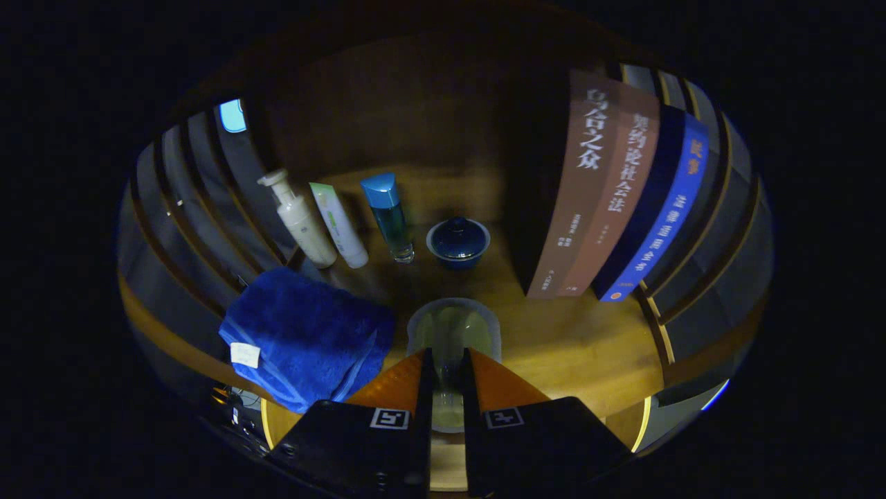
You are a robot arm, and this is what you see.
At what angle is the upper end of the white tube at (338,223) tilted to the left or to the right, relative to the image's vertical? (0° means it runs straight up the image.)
To the left by 26 degrees.

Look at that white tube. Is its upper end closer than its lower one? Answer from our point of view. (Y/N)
Y

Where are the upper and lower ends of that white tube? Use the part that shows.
(318,180) and (361,267)

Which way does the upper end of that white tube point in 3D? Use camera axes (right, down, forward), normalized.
[-0.12, -0.75, -0.65]

